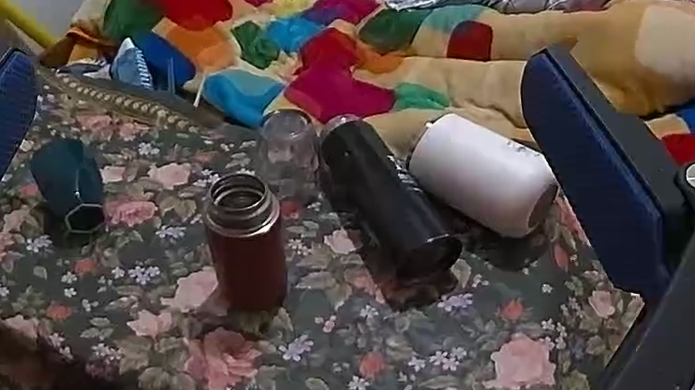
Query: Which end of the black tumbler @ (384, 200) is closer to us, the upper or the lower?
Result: Lower
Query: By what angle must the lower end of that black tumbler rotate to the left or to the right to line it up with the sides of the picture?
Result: Turn it left by 35 deg
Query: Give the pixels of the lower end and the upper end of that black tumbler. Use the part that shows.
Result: (438, 276) and (331, 122)
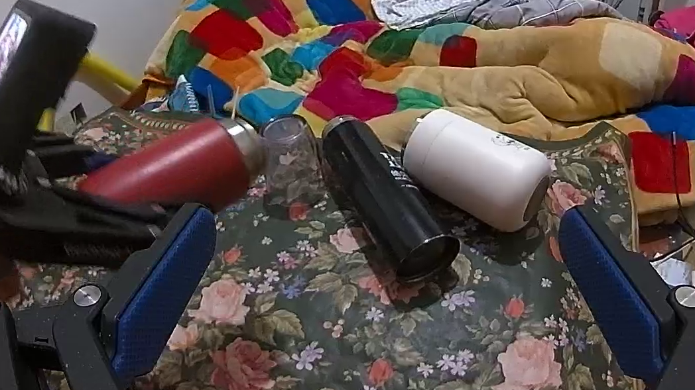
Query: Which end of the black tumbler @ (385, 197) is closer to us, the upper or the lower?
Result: Lower
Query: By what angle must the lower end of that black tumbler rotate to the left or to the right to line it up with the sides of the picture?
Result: Turn it left by 33 deg
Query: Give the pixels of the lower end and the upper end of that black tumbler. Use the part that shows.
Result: (437, 274) and (334, 118)
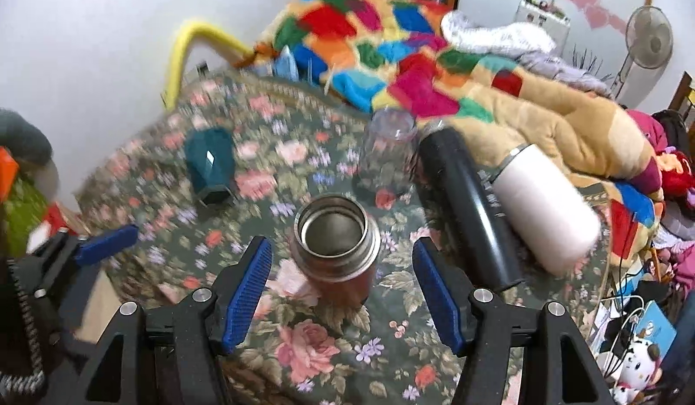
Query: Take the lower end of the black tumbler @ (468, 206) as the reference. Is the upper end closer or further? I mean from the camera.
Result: Further
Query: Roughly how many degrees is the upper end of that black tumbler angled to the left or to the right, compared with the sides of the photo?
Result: Left by 22 deg
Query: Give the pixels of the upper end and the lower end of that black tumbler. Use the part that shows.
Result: (429, 123) and (499, 292)
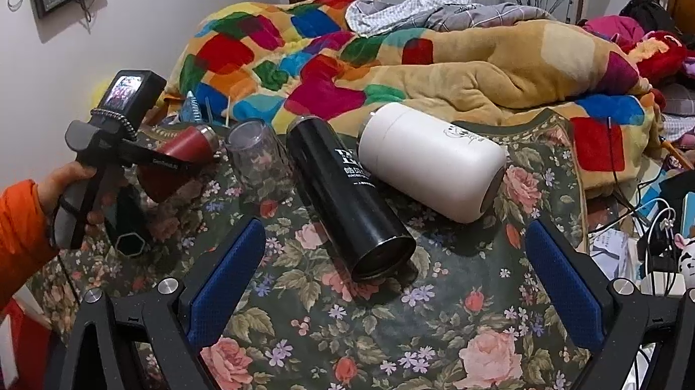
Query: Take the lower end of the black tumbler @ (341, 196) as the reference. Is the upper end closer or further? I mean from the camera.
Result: Further
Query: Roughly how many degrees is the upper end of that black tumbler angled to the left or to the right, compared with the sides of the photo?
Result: Left by 33 deg
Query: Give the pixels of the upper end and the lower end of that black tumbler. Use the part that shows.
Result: (295, 119) and (392, 271)
